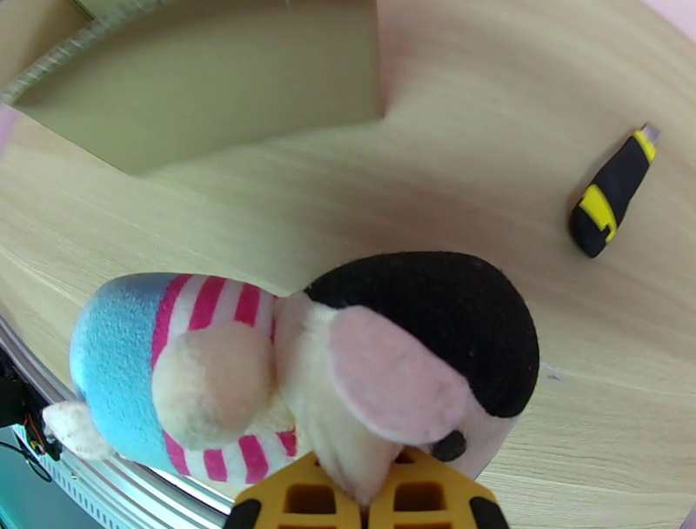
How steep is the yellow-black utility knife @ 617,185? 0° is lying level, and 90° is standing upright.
4°
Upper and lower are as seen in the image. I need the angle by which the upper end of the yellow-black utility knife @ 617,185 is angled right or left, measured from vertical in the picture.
right by 32°
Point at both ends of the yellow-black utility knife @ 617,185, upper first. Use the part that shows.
652,125 and 576,244
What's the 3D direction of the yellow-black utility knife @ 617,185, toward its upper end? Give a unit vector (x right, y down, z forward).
(0.72, -0.69, 0.05)
